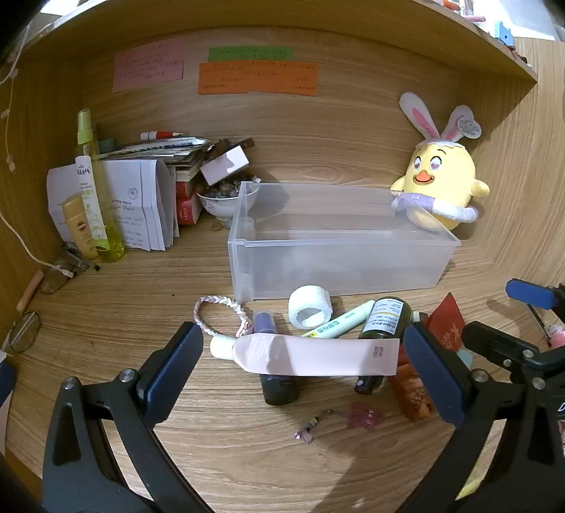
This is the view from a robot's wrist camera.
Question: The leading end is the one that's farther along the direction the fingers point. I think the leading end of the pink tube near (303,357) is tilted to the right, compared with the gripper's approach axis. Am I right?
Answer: No

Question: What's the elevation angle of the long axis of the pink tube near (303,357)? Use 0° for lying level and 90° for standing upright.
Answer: 23 degrees

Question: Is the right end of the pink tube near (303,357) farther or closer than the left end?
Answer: Closer

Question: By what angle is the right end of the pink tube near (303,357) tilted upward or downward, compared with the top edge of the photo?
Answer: Down by 3 degrees

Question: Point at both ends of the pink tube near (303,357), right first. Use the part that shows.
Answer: (399,357) and (208,346)

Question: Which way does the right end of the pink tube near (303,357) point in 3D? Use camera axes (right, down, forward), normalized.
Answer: [0.87, -0.12, -0.48]

